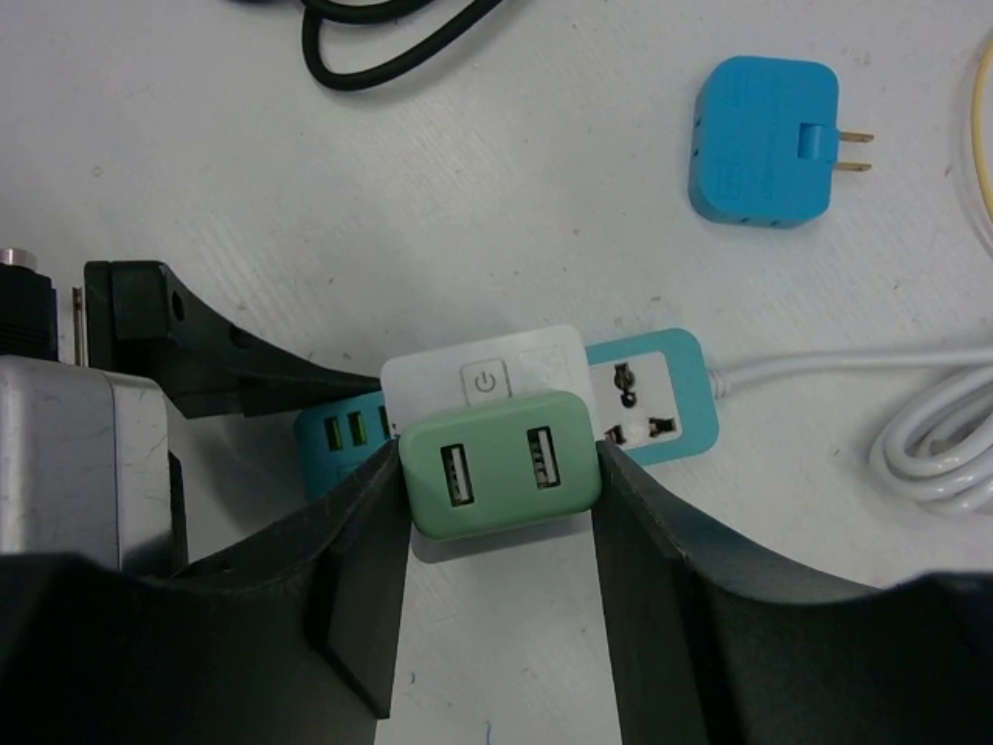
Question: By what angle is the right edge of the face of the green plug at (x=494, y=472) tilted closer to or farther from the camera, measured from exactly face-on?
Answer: 1° farther from the camera

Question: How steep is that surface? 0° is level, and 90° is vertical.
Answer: 4°

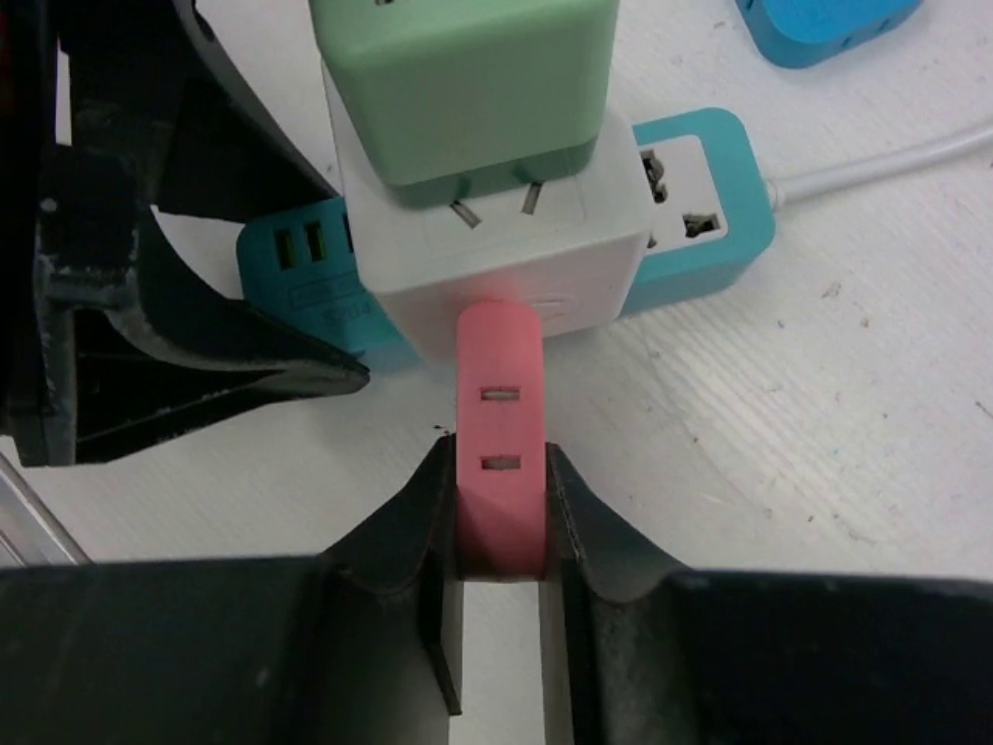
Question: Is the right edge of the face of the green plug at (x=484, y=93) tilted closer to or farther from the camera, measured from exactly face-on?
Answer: farther from the camera

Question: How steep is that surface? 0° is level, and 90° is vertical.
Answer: 77°

